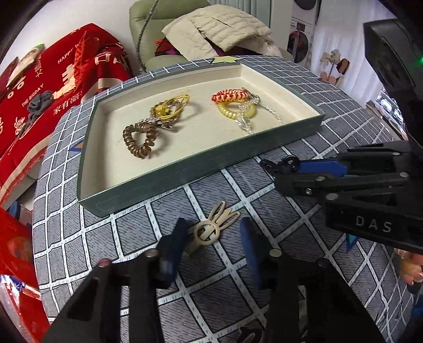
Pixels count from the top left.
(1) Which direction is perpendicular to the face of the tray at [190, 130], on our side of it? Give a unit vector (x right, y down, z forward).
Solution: [-0.02, -0.59, -0.81]
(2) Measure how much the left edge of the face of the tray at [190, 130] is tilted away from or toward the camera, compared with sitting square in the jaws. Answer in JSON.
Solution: {"direction": "away", "degrees": 1}
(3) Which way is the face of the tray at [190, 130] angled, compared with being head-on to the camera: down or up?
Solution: up
